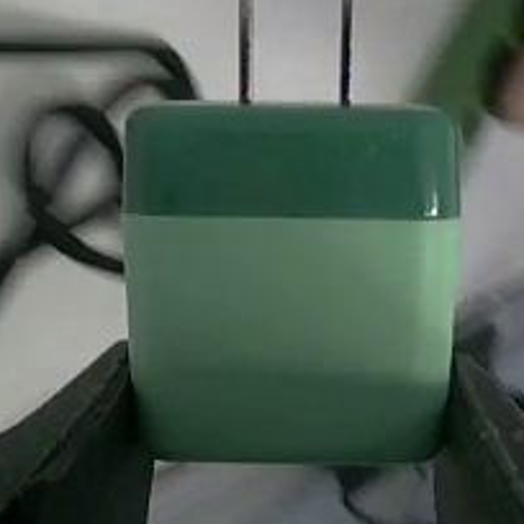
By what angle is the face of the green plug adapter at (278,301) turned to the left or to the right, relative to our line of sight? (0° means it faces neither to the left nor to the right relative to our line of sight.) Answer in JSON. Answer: {"direction": "left", "degrees": 5}
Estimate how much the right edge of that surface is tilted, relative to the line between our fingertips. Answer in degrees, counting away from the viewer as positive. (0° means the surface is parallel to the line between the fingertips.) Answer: -1
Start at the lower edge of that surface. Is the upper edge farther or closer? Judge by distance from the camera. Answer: Closer.
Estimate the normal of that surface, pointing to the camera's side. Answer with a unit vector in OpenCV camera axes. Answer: x=-0.11, y=0.20, z=-0.97
